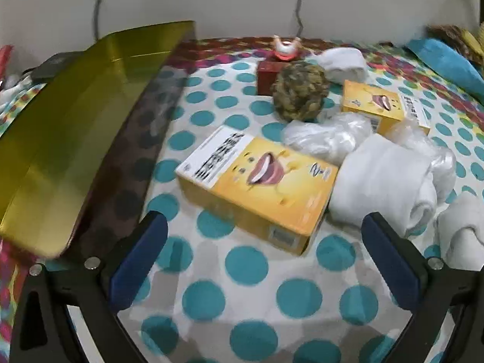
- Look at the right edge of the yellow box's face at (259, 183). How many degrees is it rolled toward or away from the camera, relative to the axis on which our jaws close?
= away by 1°
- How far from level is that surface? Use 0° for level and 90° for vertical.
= 2°
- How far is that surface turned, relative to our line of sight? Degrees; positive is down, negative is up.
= -35
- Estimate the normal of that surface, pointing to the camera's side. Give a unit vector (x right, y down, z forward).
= (-0.04, -0.58, -0.81)
